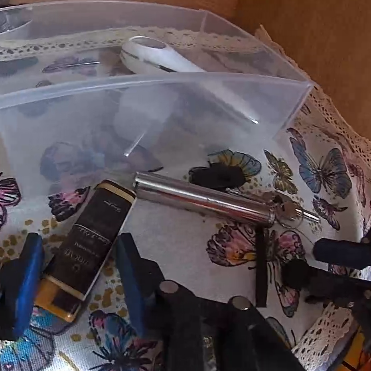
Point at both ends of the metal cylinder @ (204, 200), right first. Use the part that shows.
(275, 219) and (133, 182)
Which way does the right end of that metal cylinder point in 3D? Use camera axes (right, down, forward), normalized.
[0.93, 0.24, 0.28]
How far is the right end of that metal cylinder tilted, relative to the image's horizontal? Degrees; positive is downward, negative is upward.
14
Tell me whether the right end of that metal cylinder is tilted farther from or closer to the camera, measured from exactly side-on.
Farther.
